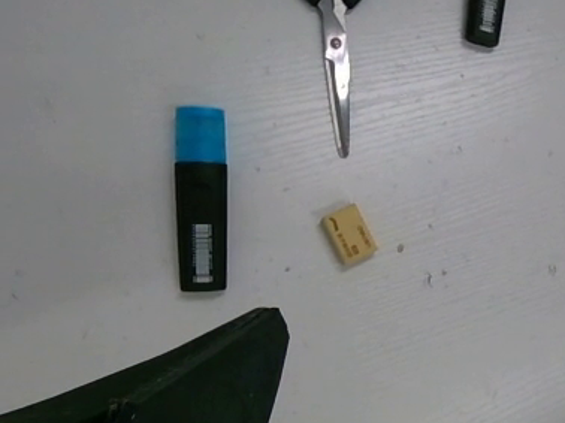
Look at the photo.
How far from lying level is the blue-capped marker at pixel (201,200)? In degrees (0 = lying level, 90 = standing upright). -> 2°.
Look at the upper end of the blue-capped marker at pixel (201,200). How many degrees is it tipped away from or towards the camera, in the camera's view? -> 7° away from the camera.
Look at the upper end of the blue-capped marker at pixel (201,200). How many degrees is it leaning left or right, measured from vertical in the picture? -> 1° left.
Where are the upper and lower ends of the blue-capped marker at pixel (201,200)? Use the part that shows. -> (199,106) and (202,292)
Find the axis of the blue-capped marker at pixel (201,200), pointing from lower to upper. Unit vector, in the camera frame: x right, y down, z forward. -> x=-0.01, y=-0.99, z=0.11
